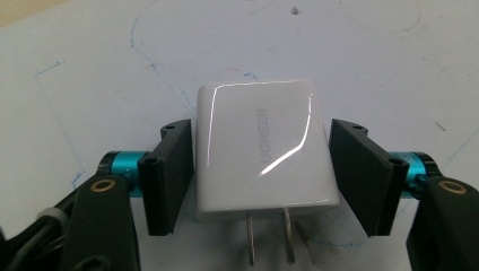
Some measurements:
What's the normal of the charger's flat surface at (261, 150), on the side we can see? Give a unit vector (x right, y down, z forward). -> x=-0.01, y=-0.37, z=-0.93
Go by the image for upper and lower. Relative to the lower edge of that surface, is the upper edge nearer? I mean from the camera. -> no
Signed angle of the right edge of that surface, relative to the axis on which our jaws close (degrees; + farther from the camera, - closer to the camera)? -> -1
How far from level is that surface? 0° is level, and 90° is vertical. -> 4°
